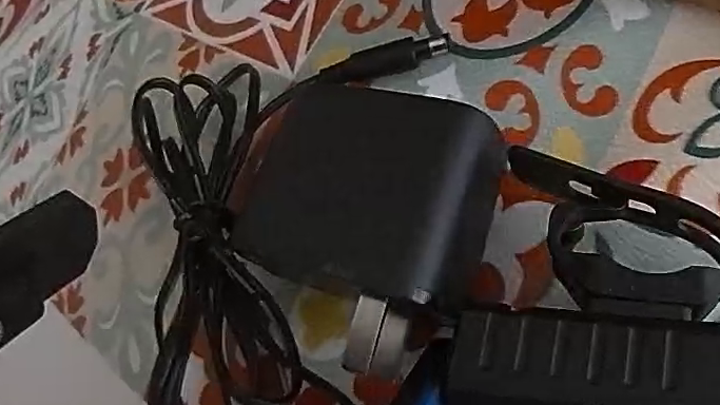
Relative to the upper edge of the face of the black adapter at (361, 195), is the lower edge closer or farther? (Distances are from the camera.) Closer.
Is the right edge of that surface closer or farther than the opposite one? Closer.
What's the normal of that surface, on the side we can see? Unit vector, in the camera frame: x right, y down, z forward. [-0.41, -0.39, -0.83]
